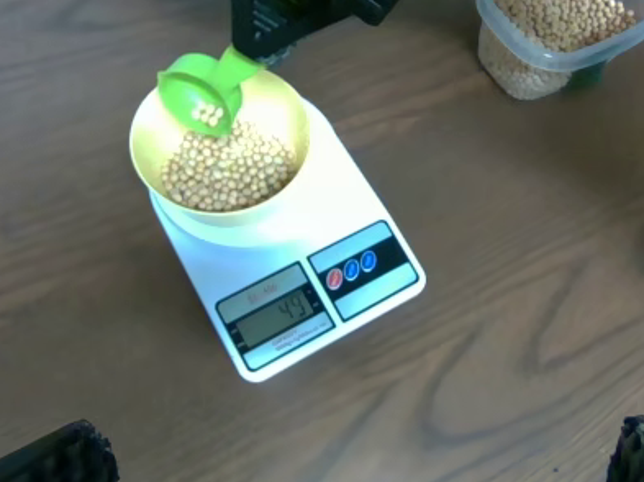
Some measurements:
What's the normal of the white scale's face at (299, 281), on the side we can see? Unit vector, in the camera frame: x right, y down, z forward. [0.07, -0.35, -0.93]
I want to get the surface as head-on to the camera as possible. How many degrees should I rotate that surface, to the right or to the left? Turn it 2° left
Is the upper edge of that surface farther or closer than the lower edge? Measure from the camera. Farther
